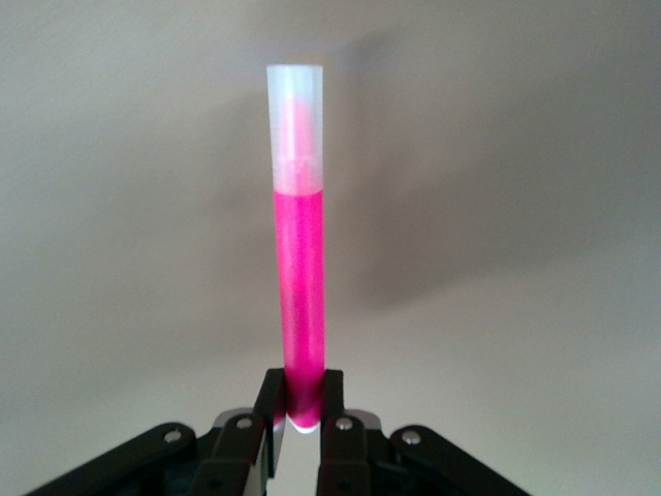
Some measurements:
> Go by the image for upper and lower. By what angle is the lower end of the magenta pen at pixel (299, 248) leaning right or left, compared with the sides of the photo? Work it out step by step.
Ends: lower (304, 431); upper (295, 65)
Result: right by 2°
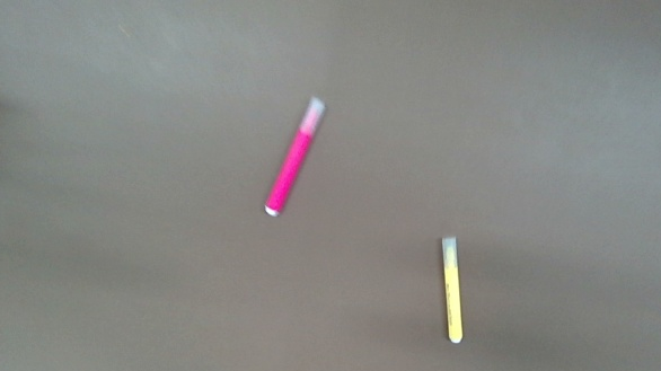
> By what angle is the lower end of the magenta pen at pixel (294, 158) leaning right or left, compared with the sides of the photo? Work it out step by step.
Ends: lower (270, 215); upper (320, 100)
Result: left by 24°
